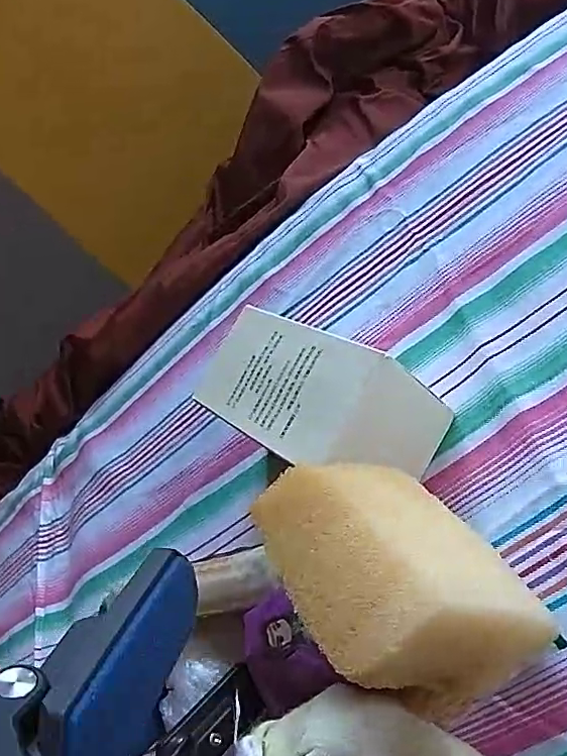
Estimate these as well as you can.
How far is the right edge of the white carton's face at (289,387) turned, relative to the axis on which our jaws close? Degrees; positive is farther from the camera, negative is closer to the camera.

-32

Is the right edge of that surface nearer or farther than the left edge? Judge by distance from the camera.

nearer

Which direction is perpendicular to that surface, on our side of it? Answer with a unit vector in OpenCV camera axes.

(-0.66, -0.43, -0.61)

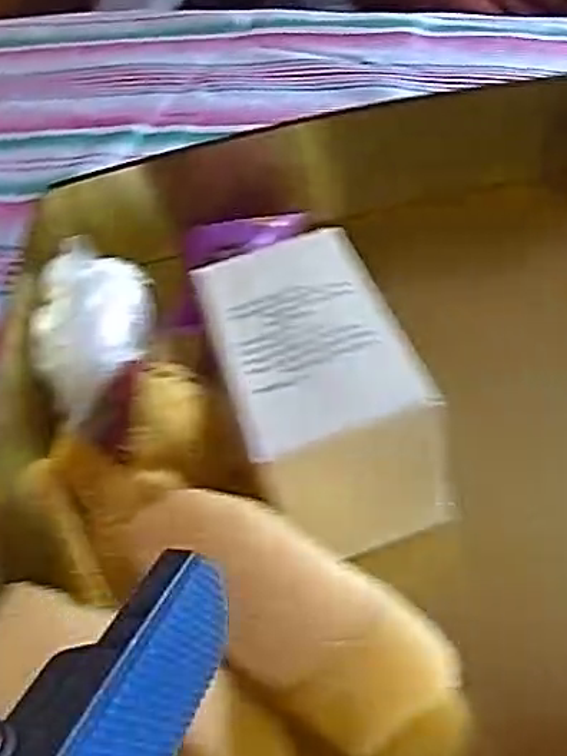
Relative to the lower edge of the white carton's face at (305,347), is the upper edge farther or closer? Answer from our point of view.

farther

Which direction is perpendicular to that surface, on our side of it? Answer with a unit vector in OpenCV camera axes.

(-0.20, -0.71, -0.67)

